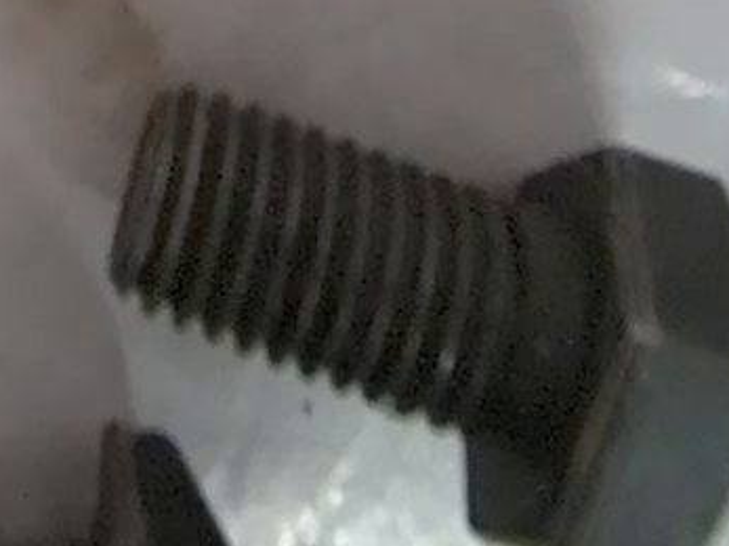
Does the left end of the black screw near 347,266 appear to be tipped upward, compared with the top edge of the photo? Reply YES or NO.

YES

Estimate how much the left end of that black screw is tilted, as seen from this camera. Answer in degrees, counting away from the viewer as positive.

-5

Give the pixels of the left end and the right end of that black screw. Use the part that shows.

128,174 and 592,369

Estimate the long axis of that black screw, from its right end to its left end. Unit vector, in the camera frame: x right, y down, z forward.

[-0.94, -0.32, -0.10]

